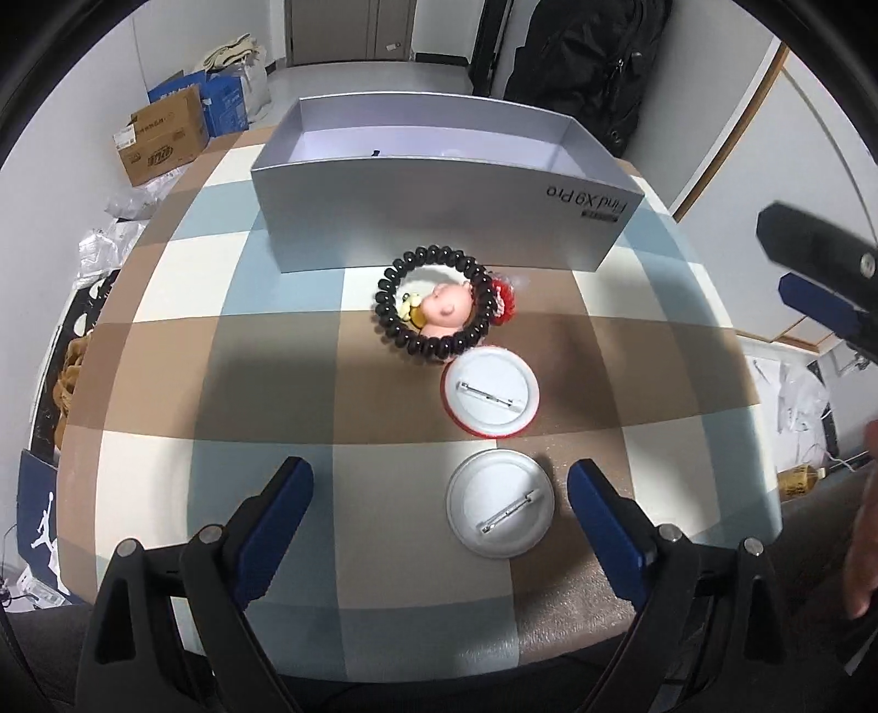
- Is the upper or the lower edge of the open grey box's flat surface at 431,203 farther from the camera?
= The lower edge
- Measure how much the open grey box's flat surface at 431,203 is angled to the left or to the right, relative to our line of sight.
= 8° to the right
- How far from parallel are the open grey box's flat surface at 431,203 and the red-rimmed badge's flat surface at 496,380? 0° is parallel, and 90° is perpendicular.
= 90°
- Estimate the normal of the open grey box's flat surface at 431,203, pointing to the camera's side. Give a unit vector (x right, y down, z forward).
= (0.12, 0.88, -0.47)
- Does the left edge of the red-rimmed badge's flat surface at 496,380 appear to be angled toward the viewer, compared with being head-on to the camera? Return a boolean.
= True
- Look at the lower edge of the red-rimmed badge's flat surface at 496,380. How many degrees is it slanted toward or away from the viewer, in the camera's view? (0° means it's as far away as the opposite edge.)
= 25° toward the viewer
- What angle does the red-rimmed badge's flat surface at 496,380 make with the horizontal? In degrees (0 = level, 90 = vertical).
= 0°
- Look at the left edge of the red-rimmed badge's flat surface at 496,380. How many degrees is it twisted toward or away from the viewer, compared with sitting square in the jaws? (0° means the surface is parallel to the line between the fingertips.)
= 7° toward the viewer
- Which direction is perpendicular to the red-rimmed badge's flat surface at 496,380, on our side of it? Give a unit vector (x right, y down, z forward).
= (0.13, -0.47, -0.87)
